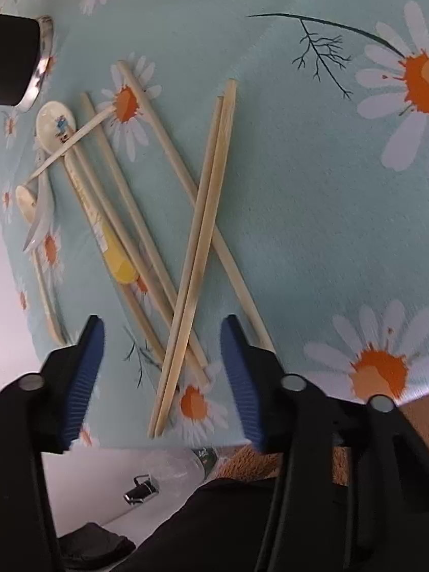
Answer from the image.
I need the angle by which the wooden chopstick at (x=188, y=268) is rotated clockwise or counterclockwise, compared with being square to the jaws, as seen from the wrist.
Clockwise by 9°
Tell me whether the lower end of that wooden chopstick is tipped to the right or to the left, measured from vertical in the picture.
To the left
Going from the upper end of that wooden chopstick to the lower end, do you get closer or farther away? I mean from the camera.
Farther away
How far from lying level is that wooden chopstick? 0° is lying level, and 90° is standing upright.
1°
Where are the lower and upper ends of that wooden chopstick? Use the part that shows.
(x=150, y=437) and (x=218, y=96)
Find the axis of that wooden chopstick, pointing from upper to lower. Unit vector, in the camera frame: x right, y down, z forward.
[-0.21, 0.90, 0.37]
